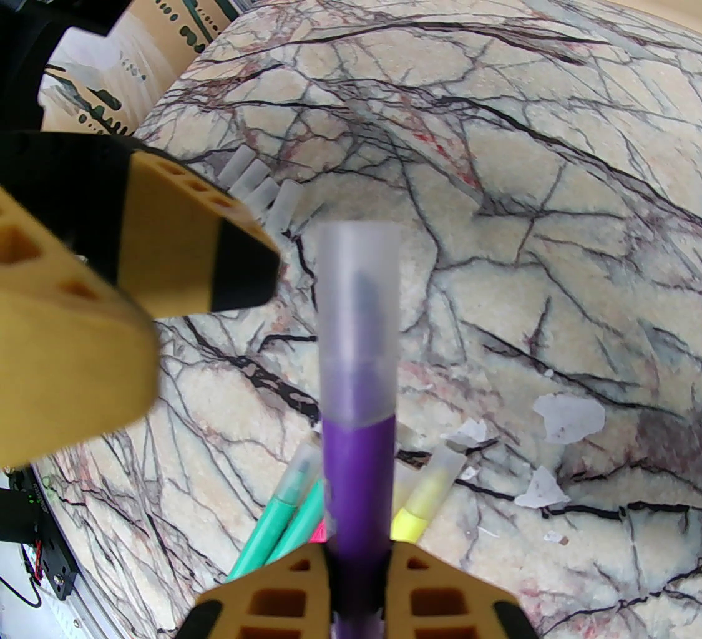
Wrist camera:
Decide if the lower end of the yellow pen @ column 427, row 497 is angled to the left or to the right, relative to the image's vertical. Left.
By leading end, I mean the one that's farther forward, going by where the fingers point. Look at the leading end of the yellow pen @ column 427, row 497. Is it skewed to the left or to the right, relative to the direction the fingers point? Right.
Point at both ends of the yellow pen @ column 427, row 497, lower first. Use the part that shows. column 397, row 542 and column 455, row 450
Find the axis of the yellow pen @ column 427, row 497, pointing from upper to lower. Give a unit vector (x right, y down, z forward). (-0.55, 0.78, -0.29)
